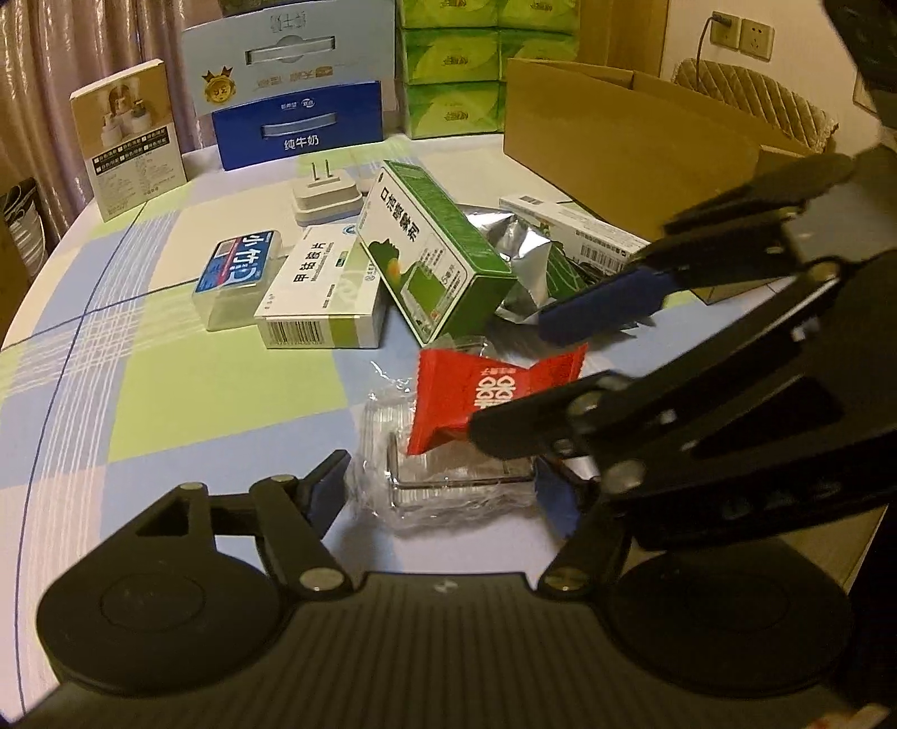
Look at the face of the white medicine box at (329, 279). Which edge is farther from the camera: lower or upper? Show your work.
Normal (right, down, forward): [0.00, -0.71, -0.70]
Result: upper
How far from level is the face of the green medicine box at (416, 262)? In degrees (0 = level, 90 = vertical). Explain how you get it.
Normal (right, down, forward): [-0.76, 0.07, -0.65]
Up: [0.02, -0.68, -0.73]
Result: 66°
